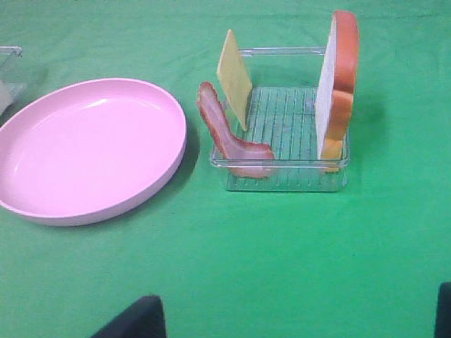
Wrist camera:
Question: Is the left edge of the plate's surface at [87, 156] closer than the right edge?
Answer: No

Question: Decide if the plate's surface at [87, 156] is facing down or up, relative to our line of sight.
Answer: Up

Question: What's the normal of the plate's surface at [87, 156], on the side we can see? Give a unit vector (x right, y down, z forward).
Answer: x=-0.14, y=-0.68, z=-0.72

